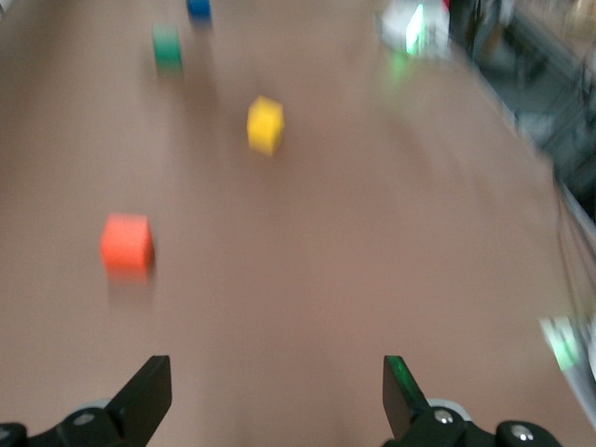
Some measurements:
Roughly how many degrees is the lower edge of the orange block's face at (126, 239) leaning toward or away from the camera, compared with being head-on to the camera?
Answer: toward by 38 degrees
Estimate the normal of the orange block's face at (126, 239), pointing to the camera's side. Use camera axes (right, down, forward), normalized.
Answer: (0.20, -0.64, -0.74)
